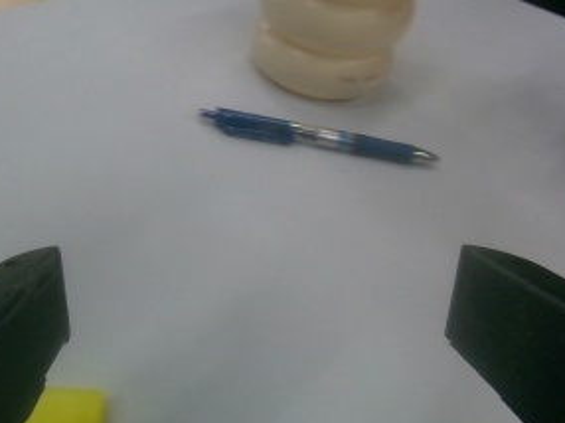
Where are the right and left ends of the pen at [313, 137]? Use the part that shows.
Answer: [438, 159] and [199, 117]
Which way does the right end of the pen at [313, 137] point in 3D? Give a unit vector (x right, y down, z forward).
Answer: x=0.98, y=0.18, z=0.13
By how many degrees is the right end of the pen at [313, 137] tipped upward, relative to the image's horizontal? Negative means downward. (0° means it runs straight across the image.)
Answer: -10
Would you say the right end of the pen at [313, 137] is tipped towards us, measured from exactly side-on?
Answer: no
